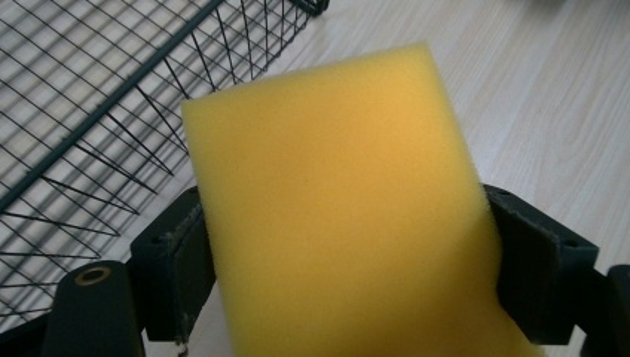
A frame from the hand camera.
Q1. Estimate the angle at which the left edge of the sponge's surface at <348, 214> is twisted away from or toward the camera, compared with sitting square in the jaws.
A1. 2° toward

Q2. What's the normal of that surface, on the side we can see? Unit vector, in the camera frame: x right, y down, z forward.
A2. [0.03, -0.17, -0.99]

